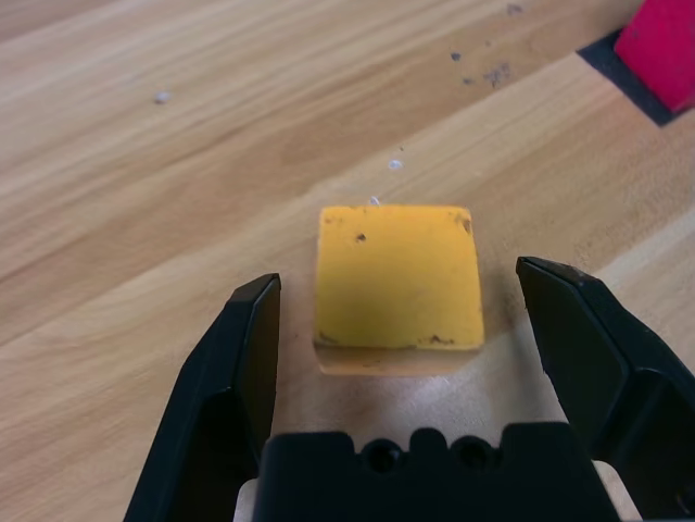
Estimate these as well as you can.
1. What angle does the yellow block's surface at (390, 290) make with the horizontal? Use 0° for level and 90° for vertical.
2°
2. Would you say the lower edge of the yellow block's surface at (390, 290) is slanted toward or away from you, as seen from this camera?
toward me
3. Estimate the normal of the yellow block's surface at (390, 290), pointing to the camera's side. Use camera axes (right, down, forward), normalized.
[-0.04, -0.39, -0.92]
